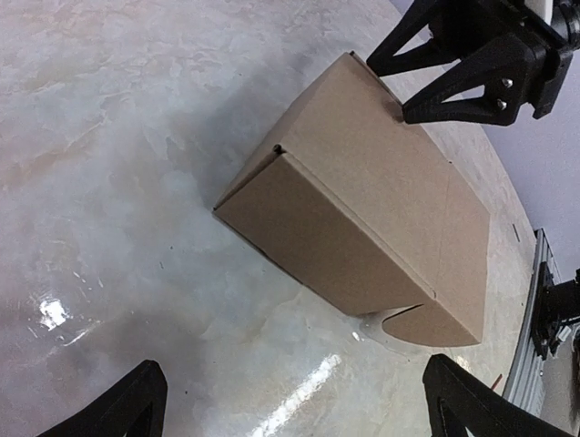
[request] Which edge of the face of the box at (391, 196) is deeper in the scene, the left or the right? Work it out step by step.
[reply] Normal (right, down, forward): [0.54, -0.31, -0.79]
Result: The right edge
